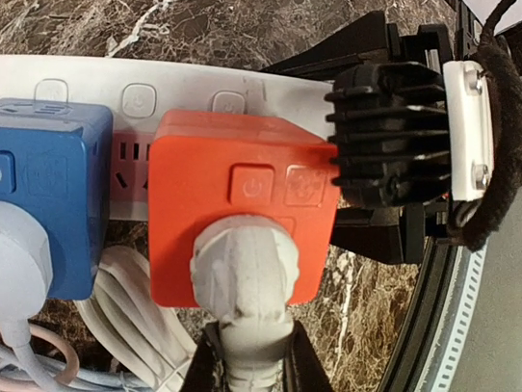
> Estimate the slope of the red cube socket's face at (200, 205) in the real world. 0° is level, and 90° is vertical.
32°
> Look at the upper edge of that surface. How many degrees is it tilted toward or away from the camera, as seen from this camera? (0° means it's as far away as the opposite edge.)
Toward by 23°
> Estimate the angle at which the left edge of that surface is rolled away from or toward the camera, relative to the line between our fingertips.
Toward by 12°
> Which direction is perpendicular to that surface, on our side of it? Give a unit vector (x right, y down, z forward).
(0.21, 0.37, -0.91)
